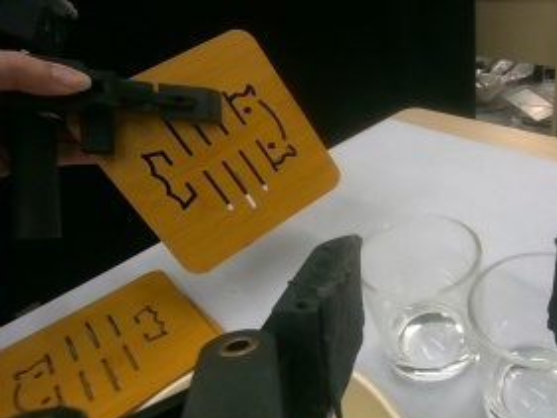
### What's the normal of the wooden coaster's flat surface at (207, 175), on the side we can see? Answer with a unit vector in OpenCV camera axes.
(0.13, 0.01, -0.99)

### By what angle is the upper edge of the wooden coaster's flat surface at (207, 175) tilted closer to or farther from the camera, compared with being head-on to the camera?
4 degrees farther

